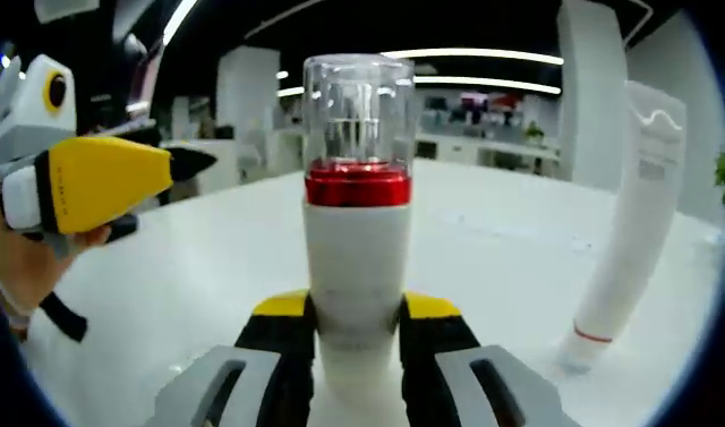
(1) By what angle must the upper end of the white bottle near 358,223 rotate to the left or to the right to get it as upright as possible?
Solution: turn it to the right by 1 degree
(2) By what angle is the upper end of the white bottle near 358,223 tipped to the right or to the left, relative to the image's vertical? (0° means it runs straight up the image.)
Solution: 0 degrees
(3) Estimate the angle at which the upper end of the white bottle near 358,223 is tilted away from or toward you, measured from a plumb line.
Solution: away from me by 8 degrees
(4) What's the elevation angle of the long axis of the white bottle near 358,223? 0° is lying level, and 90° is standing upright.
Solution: 82 degrees
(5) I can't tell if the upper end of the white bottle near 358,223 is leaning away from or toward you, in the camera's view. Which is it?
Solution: toward me
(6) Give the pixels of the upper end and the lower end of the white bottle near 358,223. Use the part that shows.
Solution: 359,55 and 357,389
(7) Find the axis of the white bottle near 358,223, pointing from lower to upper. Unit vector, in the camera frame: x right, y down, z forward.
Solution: (0.01, -0.97, -0.25)
